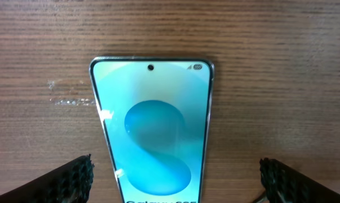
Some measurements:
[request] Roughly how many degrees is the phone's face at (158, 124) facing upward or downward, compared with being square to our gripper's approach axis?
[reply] 2° down
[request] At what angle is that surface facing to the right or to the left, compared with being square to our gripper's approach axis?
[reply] 1° right
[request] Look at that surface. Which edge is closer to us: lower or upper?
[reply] Upper
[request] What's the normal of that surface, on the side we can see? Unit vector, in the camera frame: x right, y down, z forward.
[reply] x=-0.04, y=0.48, z=-0.88
